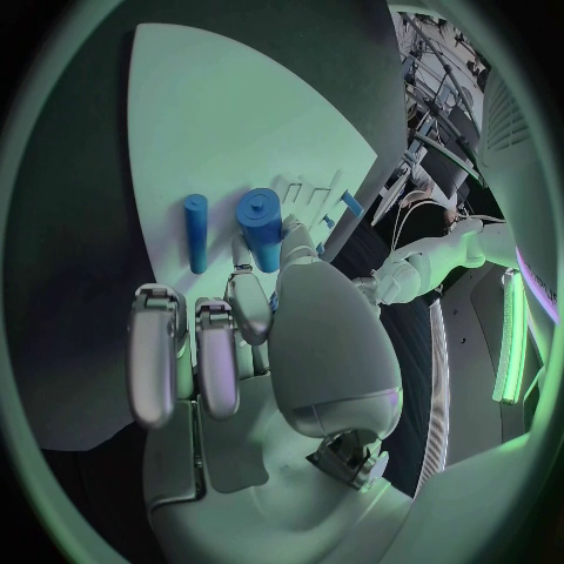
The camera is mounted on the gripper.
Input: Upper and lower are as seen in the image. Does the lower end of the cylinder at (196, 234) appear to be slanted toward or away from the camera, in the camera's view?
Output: Away from the camera
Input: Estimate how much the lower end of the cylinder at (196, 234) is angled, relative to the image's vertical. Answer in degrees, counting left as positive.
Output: -1
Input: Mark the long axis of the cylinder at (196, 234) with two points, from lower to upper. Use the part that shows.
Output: (198, 273) and (197, 194)
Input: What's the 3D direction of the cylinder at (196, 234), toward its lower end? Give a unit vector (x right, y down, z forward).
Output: (-0.35, 0.59, 0.73)
